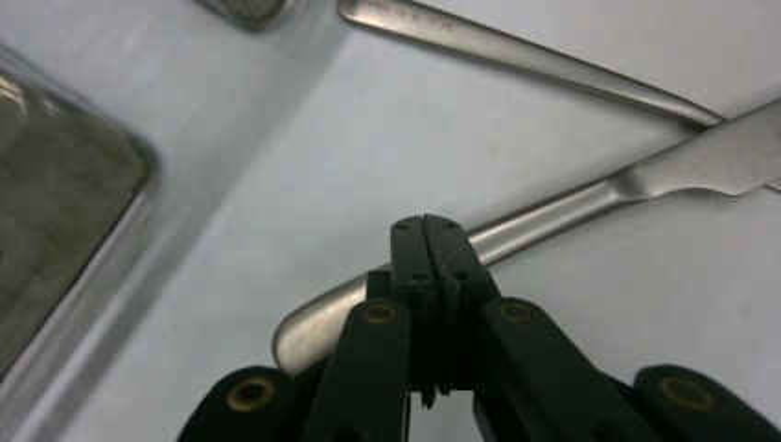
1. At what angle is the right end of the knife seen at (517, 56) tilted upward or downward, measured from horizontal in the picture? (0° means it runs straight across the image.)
downward by 16°
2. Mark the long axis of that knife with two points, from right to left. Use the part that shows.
(726, 118) and (337, 4)
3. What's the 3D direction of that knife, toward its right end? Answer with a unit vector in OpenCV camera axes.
[0.95, 0.31, -0.06]
